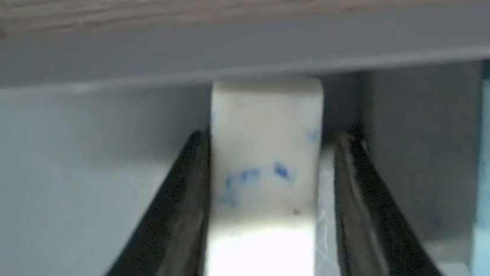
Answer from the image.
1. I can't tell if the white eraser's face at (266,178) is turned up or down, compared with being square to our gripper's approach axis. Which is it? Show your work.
Normal (right, down, forward): (-0.05, 0.38, -0.92)
Fingers: (0.08, -0.80, 0.59)
Result: Up
